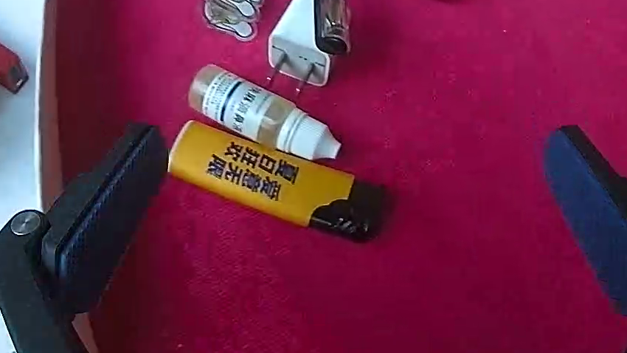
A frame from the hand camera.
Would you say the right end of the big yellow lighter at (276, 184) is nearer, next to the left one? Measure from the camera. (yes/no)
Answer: Yes.
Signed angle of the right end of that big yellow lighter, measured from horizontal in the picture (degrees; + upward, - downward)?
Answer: -18
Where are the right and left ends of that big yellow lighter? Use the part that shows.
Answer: (383, 215) and (172, 146)
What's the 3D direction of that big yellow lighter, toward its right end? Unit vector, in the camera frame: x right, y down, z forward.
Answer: [0.95, 0.29, -0.07]
